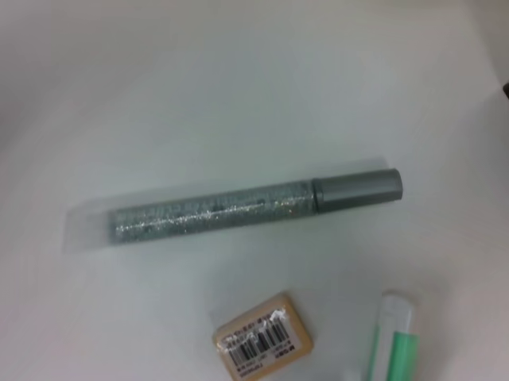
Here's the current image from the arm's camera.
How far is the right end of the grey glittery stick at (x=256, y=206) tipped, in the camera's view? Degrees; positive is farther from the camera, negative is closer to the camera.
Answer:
-4
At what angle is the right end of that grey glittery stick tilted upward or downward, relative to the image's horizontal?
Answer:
upward by 9 degrees
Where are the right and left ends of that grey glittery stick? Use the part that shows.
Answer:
(x=401, y=183) and (x=108, y=230)
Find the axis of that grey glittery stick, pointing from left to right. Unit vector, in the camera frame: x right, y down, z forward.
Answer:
x=0.99, y=-0.16, z=-0.06
